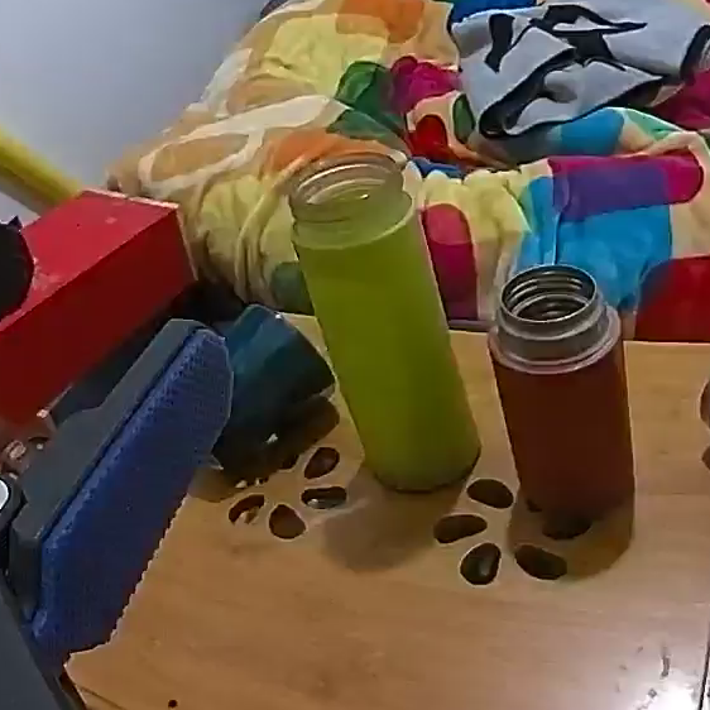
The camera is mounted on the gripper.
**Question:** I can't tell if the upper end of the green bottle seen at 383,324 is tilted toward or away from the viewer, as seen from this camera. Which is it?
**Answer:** toward the viewer

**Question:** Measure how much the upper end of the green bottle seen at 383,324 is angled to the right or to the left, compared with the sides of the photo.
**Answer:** to the left by 15 deg

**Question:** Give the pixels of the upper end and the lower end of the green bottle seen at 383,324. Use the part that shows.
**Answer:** 343,156 and 430,489

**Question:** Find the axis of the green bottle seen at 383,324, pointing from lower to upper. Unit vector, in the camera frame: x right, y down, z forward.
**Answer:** [-0.22, -0.79, -0.57]

